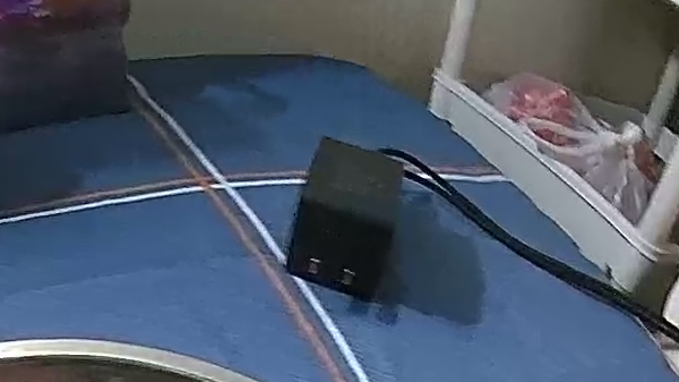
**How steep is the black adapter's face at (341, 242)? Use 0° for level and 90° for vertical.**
87 degrees.

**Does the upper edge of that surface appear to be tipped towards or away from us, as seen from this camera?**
Towards.

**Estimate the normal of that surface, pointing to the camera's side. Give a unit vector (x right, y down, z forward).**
[-0.09, 0.43, -0.90]

